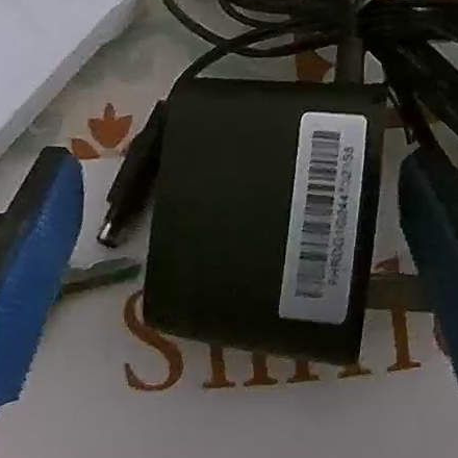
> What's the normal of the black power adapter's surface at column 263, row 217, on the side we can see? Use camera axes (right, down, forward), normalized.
[-0.23, 0.03, -0.97]
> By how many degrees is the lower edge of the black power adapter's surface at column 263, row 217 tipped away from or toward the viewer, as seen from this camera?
Away from the viewer by 1 degree.
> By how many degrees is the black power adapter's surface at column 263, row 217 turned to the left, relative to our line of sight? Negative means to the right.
10
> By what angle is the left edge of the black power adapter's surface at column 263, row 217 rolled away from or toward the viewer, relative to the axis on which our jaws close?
Away from the viewer by 13 degrees.
